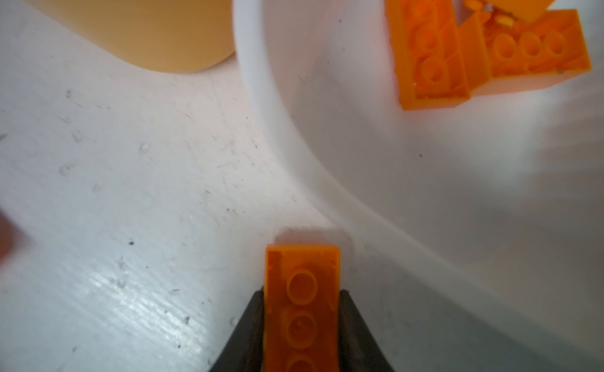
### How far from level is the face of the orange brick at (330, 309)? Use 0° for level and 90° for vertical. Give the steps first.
Normal (right, down, forward): x=0.05, y=-0.15, z=-0.99
Up: x=0.13, y=-0.06, z=-0.99
Result: 7°

